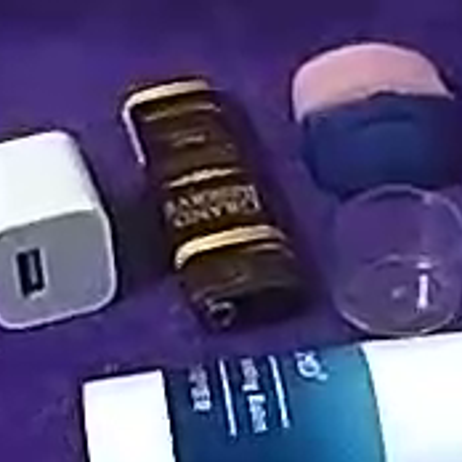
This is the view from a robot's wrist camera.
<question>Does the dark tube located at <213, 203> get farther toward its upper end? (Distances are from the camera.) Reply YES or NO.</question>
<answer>YES</answer>
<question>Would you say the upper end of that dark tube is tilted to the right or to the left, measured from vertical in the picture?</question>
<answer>to the left</answer>
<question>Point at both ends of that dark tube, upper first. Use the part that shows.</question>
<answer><166, 77> and <260, 328></answer>
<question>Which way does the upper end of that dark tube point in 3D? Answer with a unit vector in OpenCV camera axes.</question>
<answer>[-0.24, -0.63, 0.74]</answer>
